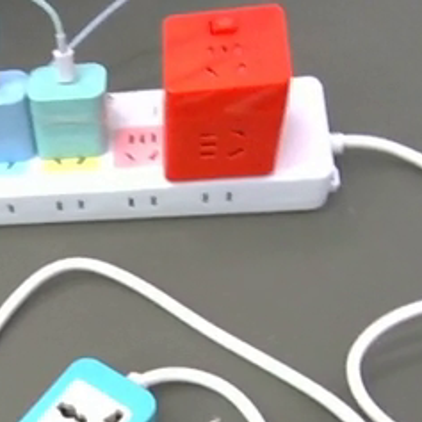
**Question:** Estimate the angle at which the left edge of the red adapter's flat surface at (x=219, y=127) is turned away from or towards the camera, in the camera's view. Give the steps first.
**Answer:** Normal (right, down, forward): [0.08, 0.72, -0.69]
Result: towards by 7 deg

